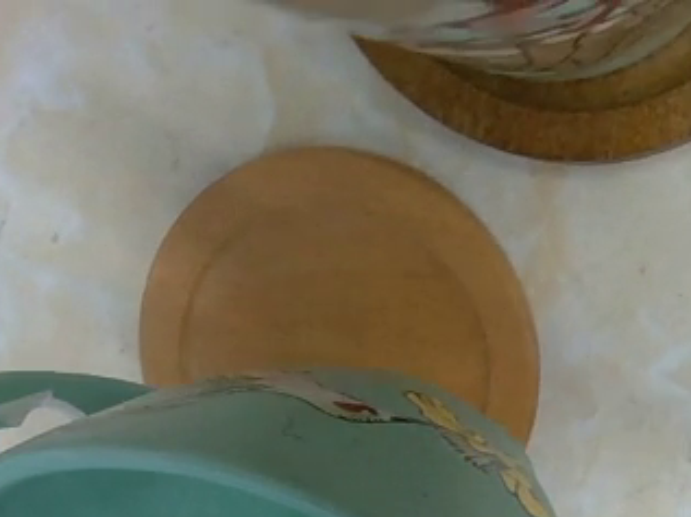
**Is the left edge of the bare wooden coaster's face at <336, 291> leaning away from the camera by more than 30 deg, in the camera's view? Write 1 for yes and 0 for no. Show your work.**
Normal (right, down, forward): [-0.35, 0.04, -0.94]
Result: 0

